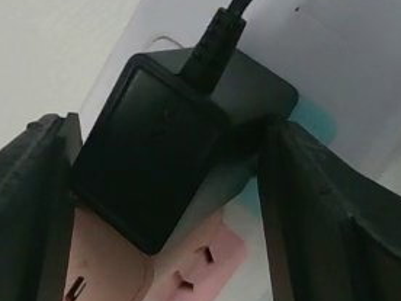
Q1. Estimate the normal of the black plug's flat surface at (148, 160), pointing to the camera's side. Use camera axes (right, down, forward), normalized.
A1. x=-0.22, y=0.12, z=-0.97

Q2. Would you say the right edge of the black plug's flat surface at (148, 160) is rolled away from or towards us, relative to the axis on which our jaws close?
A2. towards

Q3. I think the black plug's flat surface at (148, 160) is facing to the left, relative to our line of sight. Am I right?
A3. yes

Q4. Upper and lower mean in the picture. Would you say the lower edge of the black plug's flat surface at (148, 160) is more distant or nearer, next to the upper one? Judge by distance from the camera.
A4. more distant

